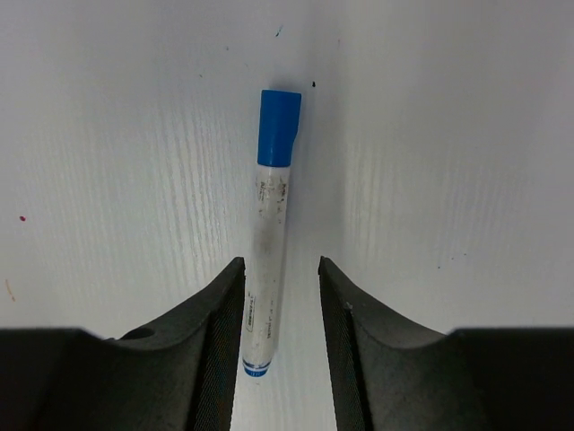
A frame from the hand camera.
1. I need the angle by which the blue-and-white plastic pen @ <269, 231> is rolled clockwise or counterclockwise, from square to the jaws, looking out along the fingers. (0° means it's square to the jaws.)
Clockwise by 7 degrees
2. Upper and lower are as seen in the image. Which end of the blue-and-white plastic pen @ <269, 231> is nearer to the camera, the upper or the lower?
Upper
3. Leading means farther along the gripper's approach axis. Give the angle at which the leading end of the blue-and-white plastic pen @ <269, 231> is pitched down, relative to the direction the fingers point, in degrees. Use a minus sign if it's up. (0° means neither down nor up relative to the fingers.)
-59
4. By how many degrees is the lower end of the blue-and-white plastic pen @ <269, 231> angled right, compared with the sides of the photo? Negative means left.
-5
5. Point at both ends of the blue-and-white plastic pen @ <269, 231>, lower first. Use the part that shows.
<256, 376> and <281, 91>
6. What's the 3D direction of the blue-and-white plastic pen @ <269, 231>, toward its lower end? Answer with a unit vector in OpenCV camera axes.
[-0.10, 0.94, 0.32]
